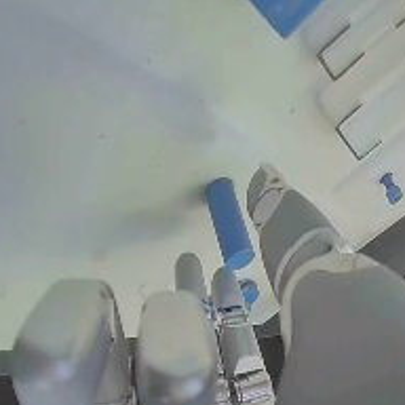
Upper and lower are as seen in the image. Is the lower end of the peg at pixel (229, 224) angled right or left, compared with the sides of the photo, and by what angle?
right by 16°
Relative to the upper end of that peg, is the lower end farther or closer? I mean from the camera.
closer
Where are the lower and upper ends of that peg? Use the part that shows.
(242, 267) and (217, 179)
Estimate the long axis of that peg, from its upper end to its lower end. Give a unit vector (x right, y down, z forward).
x=0.24, y=0.76, z=-0.60
